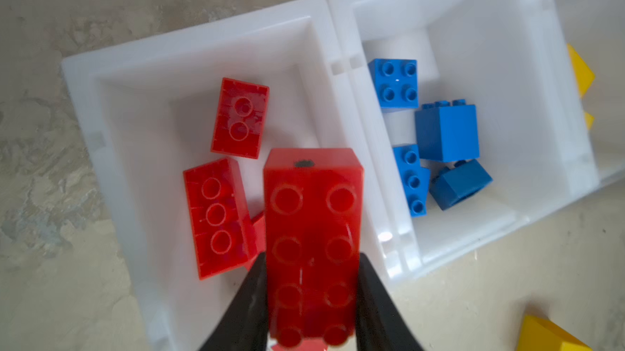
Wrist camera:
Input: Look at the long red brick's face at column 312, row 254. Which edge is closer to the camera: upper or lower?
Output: upper
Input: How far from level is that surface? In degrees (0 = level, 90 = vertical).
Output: 12°
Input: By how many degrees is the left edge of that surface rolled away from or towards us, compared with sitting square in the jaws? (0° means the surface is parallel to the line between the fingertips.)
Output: 1° towards
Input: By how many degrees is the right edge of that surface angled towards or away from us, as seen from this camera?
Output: 1° away
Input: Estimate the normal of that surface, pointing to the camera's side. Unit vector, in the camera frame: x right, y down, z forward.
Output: (0.02, 0.31, -0.95)
